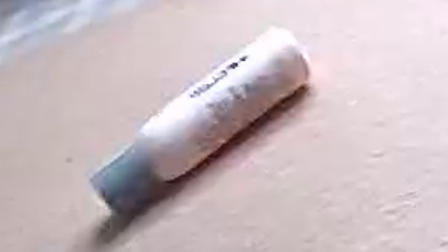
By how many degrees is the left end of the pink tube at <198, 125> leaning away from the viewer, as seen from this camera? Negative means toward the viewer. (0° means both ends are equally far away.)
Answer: -5
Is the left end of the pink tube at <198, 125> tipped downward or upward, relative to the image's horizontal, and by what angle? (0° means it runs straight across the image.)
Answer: 38° down.
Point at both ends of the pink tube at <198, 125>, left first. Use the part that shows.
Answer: <99, 207> and <302, 50>
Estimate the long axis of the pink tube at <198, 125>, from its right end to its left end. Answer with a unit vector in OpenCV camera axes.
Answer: [-0.80, 0.59, -0.10]
